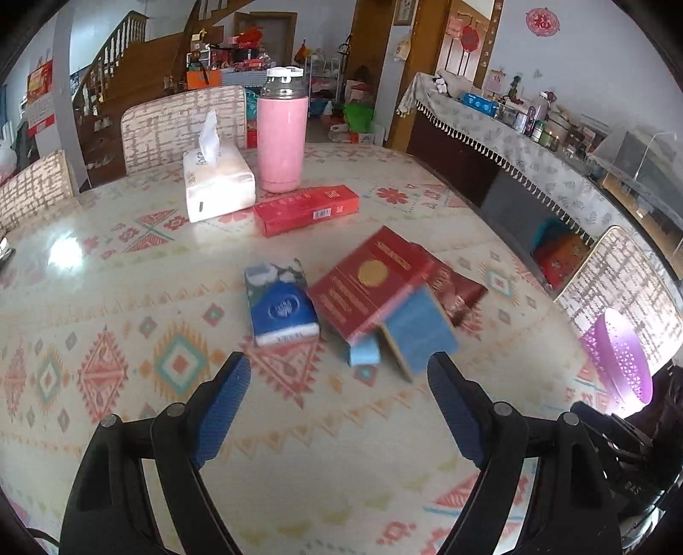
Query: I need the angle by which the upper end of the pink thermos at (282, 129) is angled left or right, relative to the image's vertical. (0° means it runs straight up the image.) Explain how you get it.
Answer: Ends: upper (286, 66); lower (280, 193)
Result: 3° right
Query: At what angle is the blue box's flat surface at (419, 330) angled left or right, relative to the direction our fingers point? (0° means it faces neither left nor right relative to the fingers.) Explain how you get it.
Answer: Normal (right, down, forward): [-0.12, -0.35, -0.93]
Fingers: [-0.02, -0.24, 0.97]
Result: 10° left
